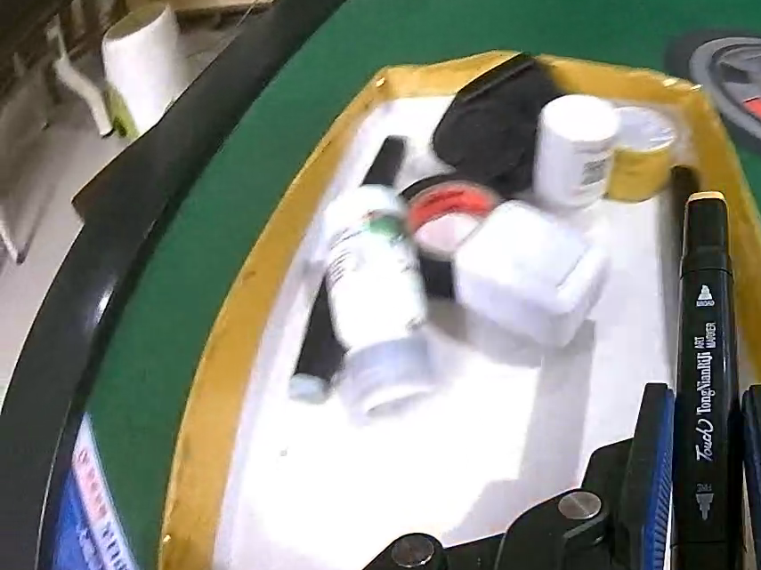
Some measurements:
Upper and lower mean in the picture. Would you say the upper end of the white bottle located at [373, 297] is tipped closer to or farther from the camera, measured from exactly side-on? farther
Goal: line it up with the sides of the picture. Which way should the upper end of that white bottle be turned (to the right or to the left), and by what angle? turn it 8° right
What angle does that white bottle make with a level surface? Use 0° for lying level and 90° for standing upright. 18°
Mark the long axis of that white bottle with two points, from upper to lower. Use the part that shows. [362, 185] and [394, 408]
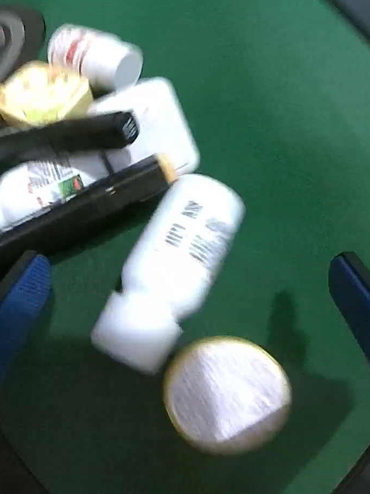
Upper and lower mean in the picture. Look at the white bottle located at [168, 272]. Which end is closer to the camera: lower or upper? lower
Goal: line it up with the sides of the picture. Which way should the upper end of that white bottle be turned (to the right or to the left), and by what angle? turn it 28° left
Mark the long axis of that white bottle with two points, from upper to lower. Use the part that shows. [216, 180] and [119, 361]
